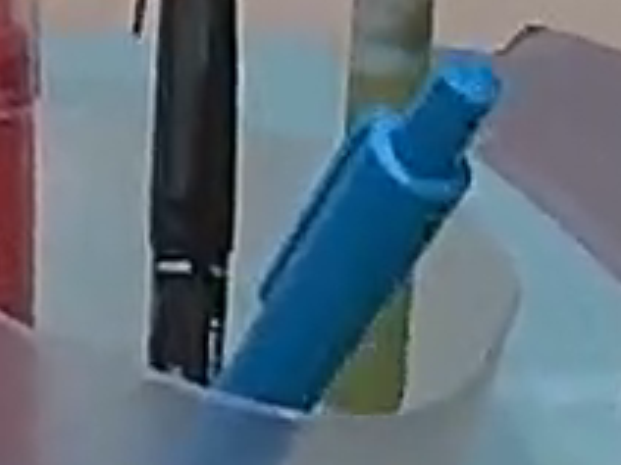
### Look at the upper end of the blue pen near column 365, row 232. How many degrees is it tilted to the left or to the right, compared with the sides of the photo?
33° to the right

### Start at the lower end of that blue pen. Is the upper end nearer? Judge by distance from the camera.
yes

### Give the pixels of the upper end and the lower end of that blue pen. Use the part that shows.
column 480, row 53 and column 248, row 409

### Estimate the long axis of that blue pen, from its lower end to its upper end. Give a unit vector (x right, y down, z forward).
x=0.43, y=-0.67, z=-0.60

